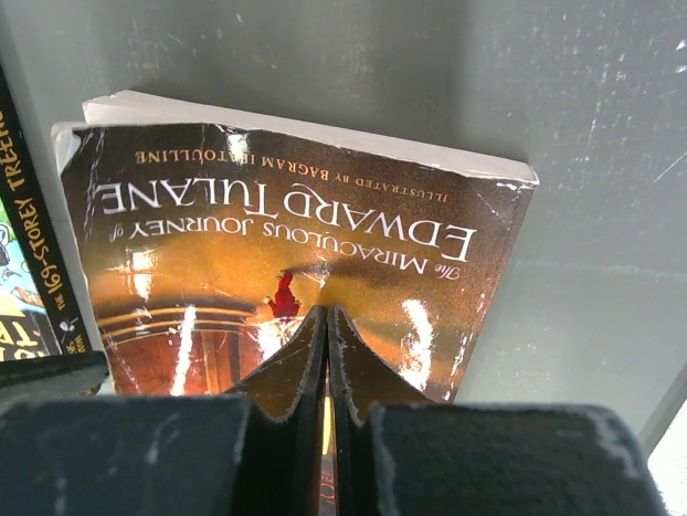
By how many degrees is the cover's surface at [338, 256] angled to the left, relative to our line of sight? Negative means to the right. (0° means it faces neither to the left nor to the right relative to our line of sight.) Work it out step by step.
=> Normal (right, down, forward): x=-0.20, y=0.53, z=-0.82
Result: 15
